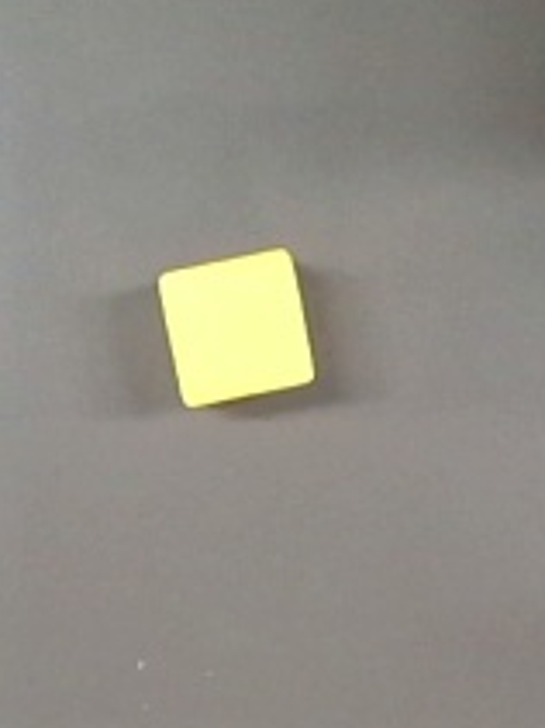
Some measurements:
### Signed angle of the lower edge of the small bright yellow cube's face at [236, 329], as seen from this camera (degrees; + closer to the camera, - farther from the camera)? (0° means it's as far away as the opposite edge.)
2

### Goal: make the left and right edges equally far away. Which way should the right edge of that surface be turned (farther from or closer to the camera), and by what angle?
Turn it closer to the camera by 1 degree.

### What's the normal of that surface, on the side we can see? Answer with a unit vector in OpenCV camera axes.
x=0.05, y=-0.01, z=-1.00

